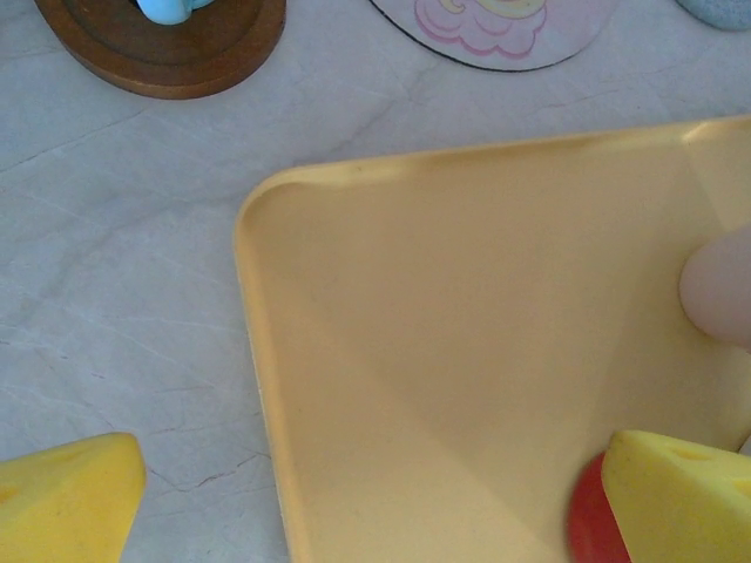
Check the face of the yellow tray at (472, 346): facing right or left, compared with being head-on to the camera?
Right
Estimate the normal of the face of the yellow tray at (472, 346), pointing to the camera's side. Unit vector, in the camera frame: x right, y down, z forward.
x=0.23, y=-0.10, z=-0.97
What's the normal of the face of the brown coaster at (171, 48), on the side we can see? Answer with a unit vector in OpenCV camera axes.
x=0.25, y=-0.11, z=-0.96
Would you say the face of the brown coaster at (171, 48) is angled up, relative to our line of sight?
Yes
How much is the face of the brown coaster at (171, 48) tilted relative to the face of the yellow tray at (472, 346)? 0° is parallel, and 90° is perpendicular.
1°
